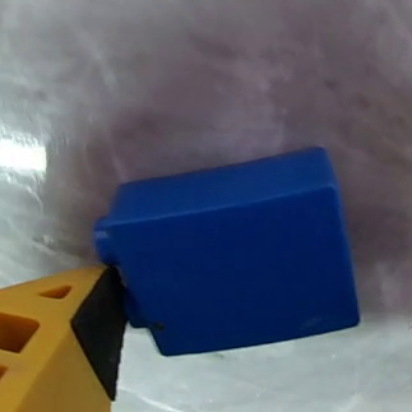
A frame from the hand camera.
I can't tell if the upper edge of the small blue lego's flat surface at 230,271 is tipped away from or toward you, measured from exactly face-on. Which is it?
Toward.
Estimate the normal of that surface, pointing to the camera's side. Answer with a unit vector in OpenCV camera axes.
(-0.07, 0.45, -0.89)
